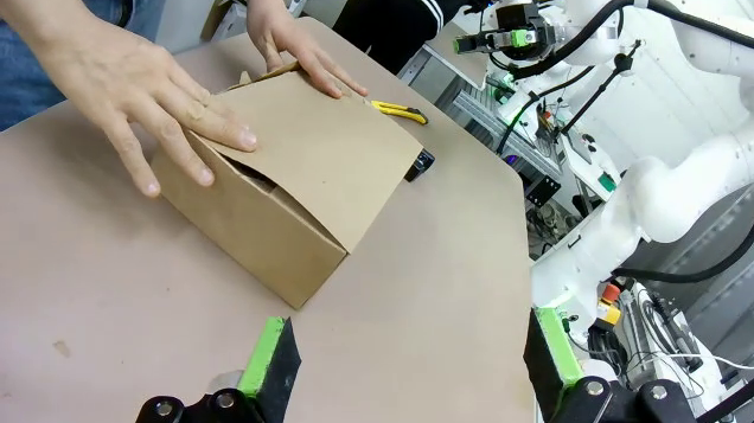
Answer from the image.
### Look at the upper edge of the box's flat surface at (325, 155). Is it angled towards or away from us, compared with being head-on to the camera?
away from us

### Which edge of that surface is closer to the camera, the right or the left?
the left edge

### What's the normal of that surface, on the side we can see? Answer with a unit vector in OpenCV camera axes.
(0.51, -0.66, -0.55)

